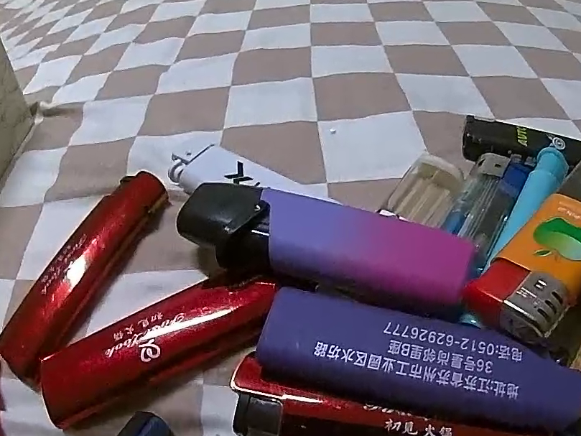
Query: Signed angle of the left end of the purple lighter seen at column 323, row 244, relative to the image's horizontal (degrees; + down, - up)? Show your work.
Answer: Ends: left column 179, row 208; right column 468, row 283
Result: -14
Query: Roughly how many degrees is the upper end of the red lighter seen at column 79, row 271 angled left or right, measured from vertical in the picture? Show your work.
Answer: Ends: upper column 157, row 179; lower column 10, row 370
Result: right by 38°
